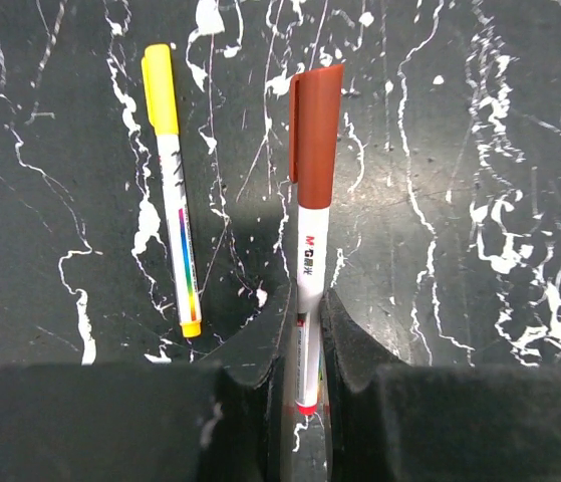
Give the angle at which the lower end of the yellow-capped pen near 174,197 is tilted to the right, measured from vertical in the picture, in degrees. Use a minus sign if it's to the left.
7
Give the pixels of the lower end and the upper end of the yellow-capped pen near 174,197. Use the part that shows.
192,336 and 155,44
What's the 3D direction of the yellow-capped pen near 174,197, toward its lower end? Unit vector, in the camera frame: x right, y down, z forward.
(0.11, 0.99, 0.05)
